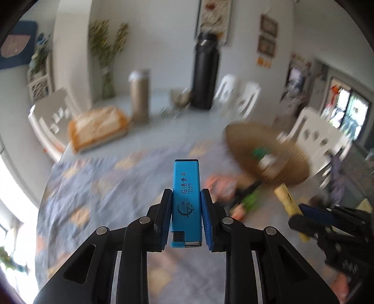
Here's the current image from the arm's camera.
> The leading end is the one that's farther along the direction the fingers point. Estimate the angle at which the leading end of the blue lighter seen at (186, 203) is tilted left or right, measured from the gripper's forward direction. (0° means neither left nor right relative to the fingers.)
0 degrees.
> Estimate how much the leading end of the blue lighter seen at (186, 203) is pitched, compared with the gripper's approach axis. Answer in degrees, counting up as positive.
35
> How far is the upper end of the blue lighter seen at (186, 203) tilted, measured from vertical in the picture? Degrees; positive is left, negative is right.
1
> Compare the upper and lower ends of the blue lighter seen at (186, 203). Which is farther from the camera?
Upper.
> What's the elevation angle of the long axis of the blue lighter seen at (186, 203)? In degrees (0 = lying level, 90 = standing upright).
12 degrees.
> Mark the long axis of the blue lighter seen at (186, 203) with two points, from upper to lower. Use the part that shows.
(185, 159) and (186, 247)
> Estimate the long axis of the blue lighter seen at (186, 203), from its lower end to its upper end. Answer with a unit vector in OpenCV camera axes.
(-0.02, -0.75, 0.66)
